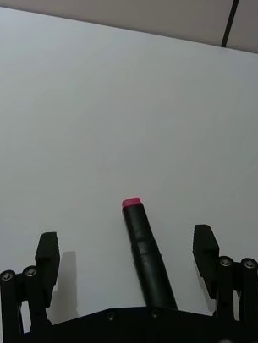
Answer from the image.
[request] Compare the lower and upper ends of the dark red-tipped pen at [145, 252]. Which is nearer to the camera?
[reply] the lower end
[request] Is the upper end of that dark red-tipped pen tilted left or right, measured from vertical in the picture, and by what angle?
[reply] left by 17°
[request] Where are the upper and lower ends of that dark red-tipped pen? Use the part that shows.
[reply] [129, 198] and [163, 312]
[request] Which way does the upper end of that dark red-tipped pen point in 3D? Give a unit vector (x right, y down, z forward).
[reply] (-0.25, -0.82, 0.52)
